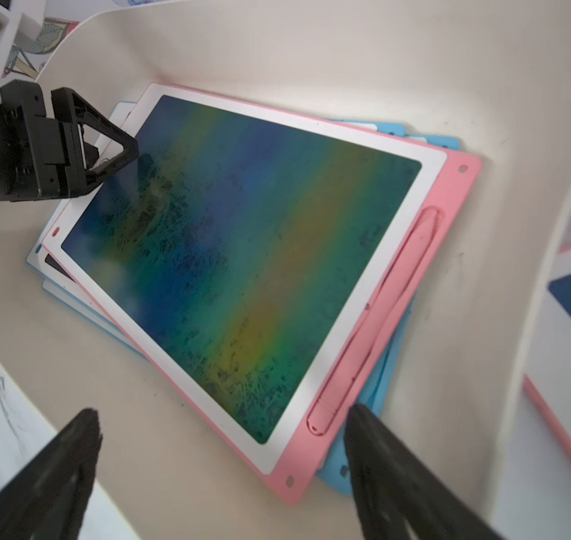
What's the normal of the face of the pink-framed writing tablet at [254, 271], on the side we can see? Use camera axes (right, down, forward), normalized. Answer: [-0.26, -0.28, -0.92]
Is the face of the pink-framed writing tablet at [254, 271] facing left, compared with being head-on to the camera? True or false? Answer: true
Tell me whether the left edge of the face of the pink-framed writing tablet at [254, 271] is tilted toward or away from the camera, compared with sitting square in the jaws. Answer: away
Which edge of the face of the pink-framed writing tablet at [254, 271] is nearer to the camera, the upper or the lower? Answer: lower
